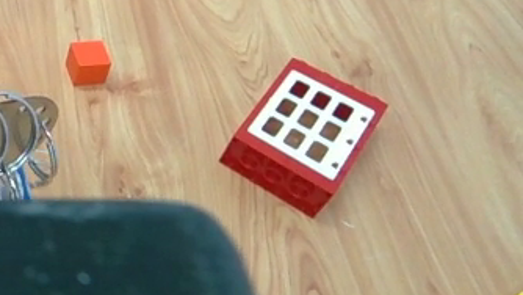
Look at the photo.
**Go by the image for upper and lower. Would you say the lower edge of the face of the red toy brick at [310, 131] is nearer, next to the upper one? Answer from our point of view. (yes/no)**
yes

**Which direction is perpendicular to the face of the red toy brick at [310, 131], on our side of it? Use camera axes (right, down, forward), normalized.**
[0.34, -0.57, -0.75]

